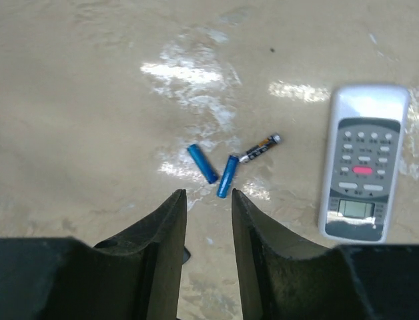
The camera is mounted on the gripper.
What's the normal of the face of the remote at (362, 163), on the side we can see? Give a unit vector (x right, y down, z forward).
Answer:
(-0.28, 0.15, -0.95)
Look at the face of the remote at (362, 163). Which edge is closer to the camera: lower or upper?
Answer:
upper
